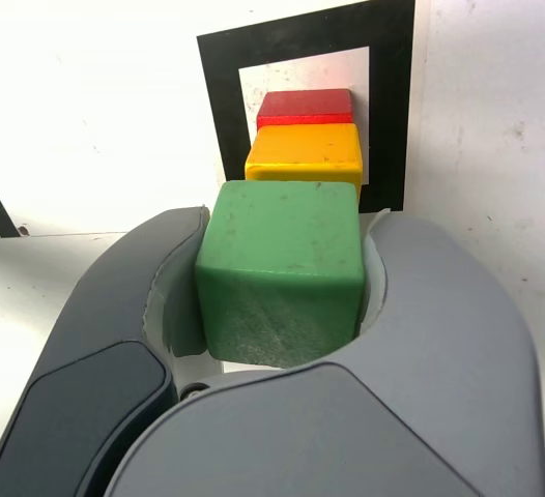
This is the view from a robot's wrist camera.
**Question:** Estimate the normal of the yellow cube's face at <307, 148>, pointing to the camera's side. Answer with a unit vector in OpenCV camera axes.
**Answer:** (-0.03, -0.78, -0.62)

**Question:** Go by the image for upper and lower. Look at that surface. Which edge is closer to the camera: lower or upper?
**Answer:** lower

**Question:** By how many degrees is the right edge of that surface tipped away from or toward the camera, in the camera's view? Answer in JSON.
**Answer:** {"direction": "toward", "degrees": 1}

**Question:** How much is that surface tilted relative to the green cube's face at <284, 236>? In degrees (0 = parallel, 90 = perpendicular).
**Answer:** 9 degrees

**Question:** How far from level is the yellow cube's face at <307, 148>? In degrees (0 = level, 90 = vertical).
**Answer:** 87 degrees

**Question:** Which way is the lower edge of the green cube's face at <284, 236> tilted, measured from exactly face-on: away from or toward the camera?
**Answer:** toward

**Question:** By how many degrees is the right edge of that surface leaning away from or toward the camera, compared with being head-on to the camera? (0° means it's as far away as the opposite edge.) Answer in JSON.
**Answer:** {"direction": "toward", "degrees": 1}

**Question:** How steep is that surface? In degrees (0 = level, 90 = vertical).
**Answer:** 78 degrees

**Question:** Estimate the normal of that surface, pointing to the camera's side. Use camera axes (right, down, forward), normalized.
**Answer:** (-0.03, -0.68, -0.73)

